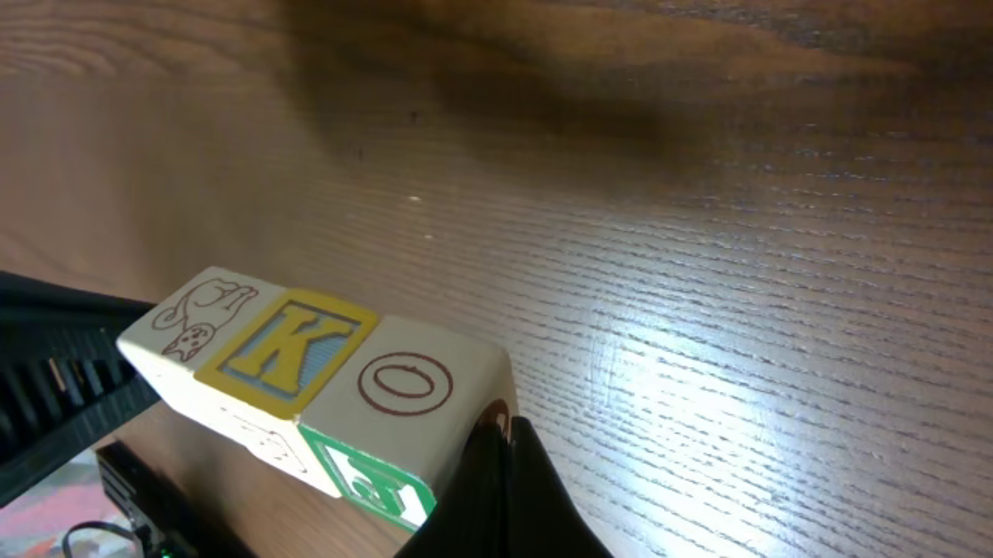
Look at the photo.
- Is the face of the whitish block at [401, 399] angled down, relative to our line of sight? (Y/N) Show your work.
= Normal (right, down, forward): x=-0.11, y=-0.74, z=-0.66
Result: N
